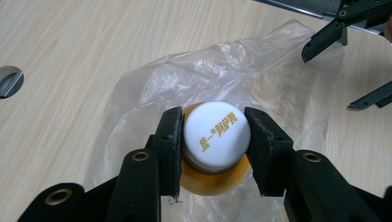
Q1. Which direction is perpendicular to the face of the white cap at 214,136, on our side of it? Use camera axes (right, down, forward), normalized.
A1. [0.09, -0.30, -0.95]

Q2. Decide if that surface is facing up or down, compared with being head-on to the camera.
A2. up

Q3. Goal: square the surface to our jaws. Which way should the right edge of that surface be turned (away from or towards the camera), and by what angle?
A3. turn it 5° towards the camera

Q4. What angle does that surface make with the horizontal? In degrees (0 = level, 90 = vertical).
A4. 4°

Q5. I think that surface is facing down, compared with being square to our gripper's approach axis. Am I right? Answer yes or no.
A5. no

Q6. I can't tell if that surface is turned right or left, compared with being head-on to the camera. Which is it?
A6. right

